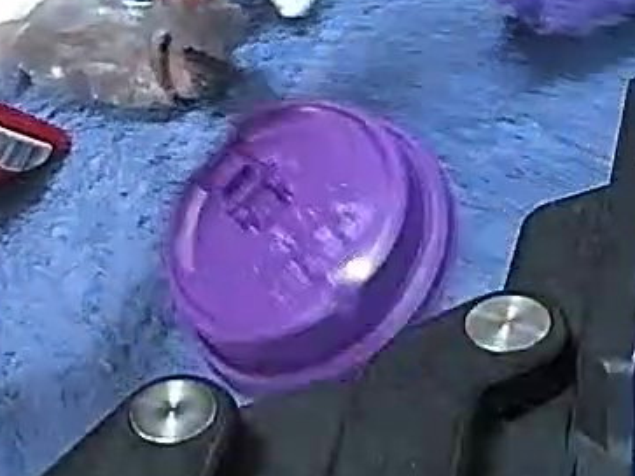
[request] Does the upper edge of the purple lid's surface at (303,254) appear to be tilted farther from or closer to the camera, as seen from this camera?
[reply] farther
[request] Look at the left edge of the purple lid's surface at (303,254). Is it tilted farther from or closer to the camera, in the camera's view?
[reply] farther
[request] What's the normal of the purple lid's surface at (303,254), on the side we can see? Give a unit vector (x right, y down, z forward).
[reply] [-0.50, -0.49, -0.71]
